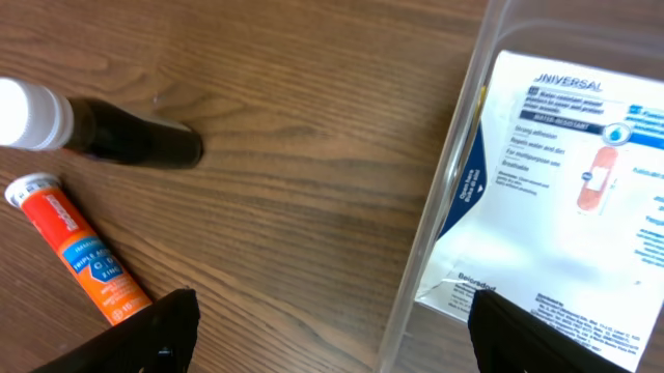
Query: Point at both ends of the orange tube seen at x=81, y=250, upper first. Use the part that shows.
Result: x=24, y=176 and x=132, y=318
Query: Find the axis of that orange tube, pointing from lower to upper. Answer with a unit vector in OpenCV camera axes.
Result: (-0.69, -0.70, 0.16)
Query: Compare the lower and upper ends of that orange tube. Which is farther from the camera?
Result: Upper.
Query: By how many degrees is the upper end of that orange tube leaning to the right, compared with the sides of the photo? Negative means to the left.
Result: -37
